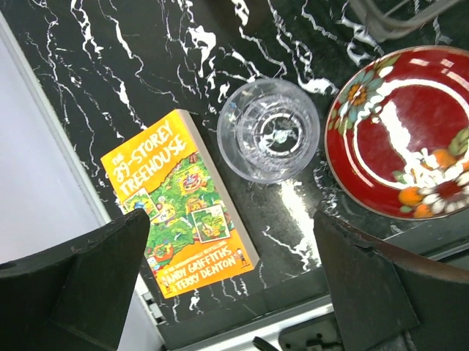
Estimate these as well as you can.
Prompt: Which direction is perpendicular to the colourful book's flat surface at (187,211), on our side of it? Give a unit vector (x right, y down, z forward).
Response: [-0.31, 0.12, -0.94]

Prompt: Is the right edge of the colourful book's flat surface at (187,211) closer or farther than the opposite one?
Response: Closer

